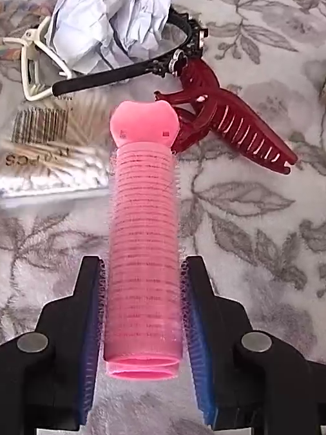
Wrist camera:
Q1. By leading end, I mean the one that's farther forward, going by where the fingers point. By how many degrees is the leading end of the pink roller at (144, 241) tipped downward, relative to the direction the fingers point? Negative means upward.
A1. -32

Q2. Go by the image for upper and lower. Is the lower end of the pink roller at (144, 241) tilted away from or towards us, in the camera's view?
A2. Towards

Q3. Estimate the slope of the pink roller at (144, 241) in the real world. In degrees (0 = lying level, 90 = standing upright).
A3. 11°

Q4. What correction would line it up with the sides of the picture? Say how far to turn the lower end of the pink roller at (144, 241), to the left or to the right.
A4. 0°

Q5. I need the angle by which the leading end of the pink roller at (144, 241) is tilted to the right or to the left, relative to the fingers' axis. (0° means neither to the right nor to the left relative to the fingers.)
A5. Right by 1°

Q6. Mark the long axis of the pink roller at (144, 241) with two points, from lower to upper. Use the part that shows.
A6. (144, 380) and (143, 101)

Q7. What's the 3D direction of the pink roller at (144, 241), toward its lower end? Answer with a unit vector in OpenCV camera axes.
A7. [0.03, 0.81, -0.58]

